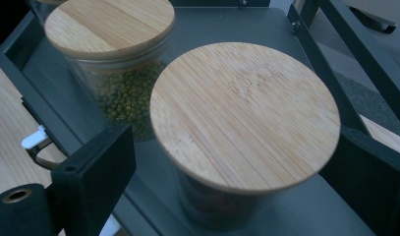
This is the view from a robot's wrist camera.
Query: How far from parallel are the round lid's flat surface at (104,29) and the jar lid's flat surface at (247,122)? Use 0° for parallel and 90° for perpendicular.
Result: 1 degree.
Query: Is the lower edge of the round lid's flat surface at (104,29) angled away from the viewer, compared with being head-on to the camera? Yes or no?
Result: No.
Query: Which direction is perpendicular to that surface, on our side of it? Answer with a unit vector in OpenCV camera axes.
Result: x=-0.01, y=-0.58, z=-0.81
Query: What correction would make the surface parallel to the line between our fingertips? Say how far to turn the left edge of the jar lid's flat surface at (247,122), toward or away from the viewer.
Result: Turn it away from the viewer by 1 degree.
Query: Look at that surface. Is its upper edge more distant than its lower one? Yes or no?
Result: Yes.
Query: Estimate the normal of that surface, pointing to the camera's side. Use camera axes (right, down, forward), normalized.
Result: x=0.00, y=-0.57, z=-0.82
